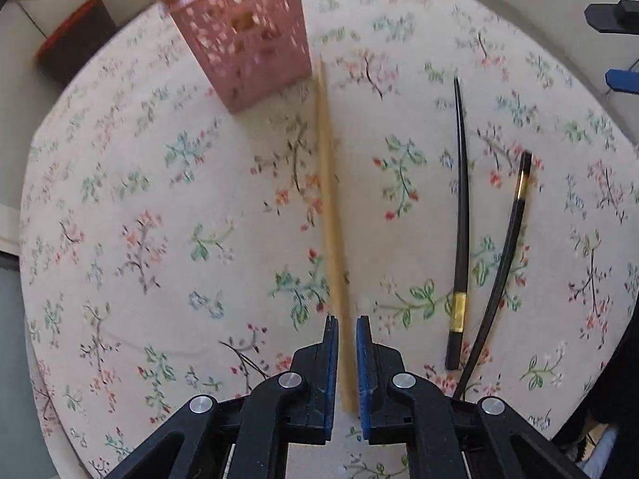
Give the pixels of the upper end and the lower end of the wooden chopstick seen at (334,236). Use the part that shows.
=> (318,60) and (352,414)
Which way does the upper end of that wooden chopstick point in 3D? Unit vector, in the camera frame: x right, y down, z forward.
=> x=-0.08, y=-0.96, z=0.27
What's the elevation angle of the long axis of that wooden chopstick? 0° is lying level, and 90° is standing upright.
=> 0°
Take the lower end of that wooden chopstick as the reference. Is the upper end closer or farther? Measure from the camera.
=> farther
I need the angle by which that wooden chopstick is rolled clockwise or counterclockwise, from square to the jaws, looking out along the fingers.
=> 7° CCW
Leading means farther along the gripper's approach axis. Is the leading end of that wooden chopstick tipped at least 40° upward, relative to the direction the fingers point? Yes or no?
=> yes
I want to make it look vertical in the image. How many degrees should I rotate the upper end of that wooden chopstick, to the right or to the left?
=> turn it 5° right
